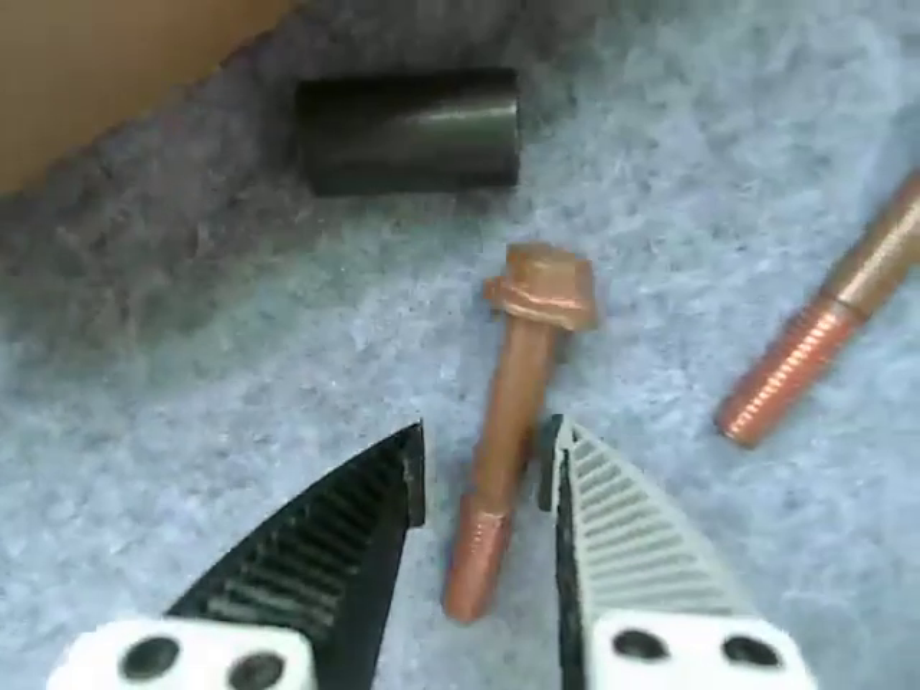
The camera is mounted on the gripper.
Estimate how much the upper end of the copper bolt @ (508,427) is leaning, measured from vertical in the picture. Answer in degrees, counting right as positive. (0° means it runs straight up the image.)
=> 15
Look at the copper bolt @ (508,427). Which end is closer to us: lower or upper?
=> upper
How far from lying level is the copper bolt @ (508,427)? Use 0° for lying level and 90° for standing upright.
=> 5 degrees
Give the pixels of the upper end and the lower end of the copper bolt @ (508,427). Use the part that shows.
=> (555,246) and (458,621)
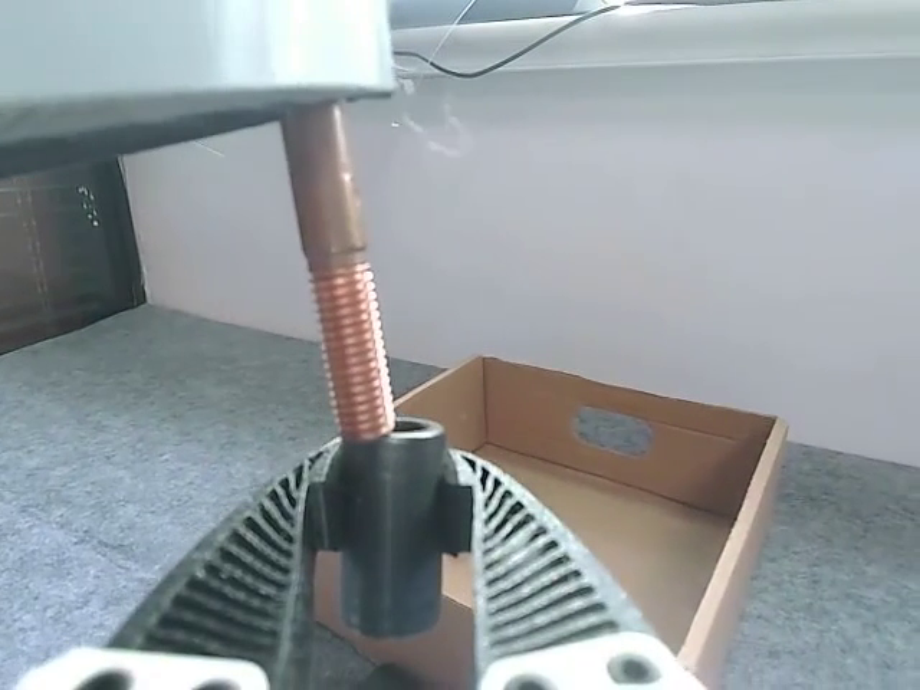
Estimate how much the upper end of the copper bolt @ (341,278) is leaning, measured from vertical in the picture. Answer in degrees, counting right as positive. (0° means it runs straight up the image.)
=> -12
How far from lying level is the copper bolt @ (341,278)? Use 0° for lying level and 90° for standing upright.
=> 79 degrees
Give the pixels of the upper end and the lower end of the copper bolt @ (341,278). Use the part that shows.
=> (306,107) and (374,439)
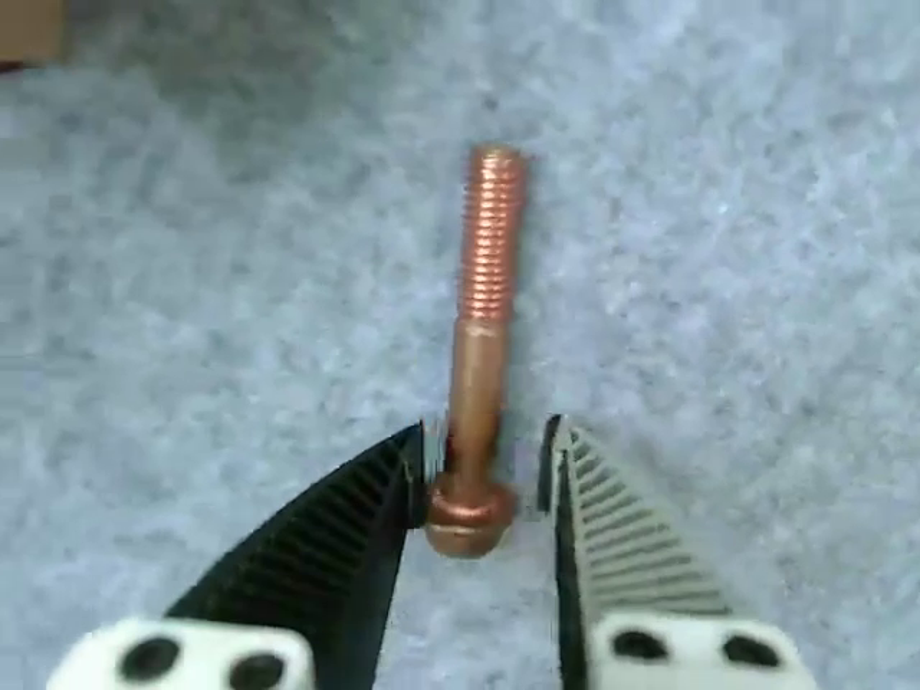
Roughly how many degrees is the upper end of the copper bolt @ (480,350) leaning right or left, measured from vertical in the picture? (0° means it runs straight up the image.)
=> 5 degrees right
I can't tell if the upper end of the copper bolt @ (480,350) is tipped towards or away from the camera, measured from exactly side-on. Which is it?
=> towards
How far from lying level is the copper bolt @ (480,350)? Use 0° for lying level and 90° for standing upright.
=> 3 degrees
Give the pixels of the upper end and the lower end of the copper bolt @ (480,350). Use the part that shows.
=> (499,145) and (461,557)
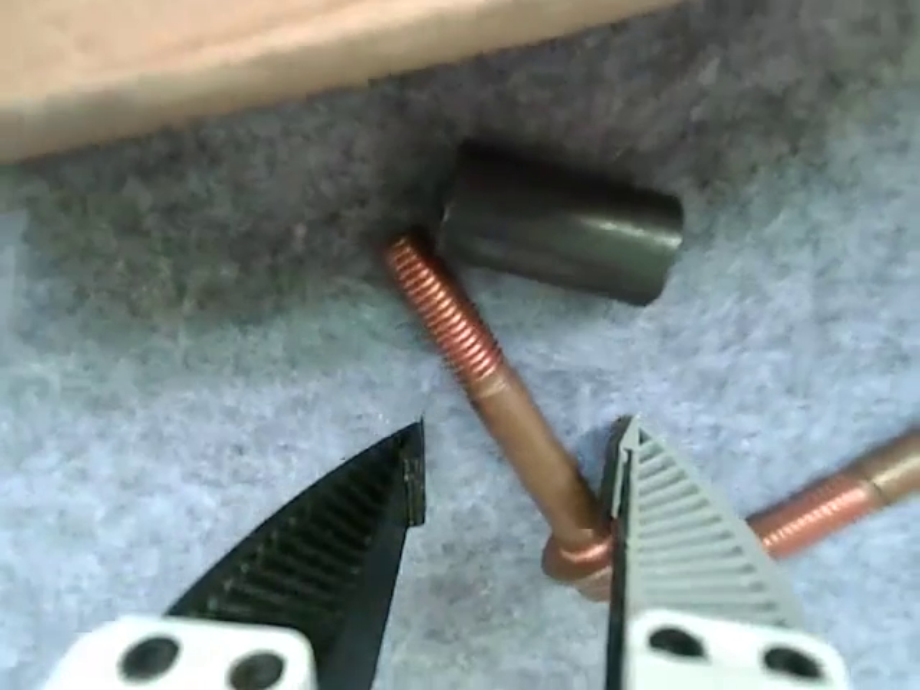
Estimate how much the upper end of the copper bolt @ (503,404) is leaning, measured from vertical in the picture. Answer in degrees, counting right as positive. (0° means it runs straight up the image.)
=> -31
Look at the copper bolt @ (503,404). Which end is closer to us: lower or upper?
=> upper
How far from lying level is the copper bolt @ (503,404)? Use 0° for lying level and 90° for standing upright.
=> 4 degrees
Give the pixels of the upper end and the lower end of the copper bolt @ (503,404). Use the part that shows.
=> (401,237) and (613,587)
